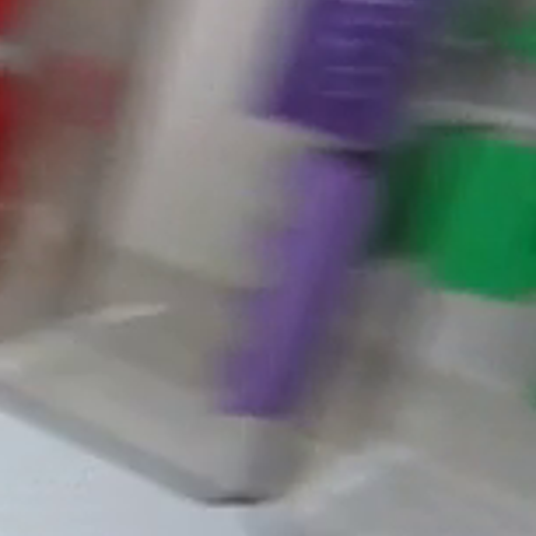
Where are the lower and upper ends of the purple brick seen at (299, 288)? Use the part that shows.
(247, 419) and (353, 153)

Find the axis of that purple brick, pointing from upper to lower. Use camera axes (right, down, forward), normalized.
(-0.32, 0.92, 0.22)

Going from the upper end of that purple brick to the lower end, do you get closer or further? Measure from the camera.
Further

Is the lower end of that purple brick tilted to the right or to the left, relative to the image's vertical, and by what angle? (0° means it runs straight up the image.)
22° left

